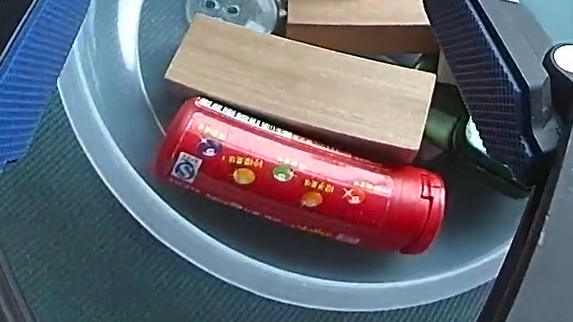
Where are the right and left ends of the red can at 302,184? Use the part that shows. 442,221 and 166,131
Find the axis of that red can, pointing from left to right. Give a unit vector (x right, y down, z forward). (0.93, 0.36, 0.10)
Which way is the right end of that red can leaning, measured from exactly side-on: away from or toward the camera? Away.
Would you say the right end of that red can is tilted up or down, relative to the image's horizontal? Down.
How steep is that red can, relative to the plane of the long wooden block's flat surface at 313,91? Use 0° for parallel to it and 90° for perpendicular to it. 11 degrees.
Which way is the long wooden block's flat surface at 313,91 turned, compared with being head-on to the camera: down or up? Up.
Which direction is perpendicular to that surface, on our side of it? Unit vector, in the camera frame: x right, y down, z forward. (0.01, -0.27, -0.96)
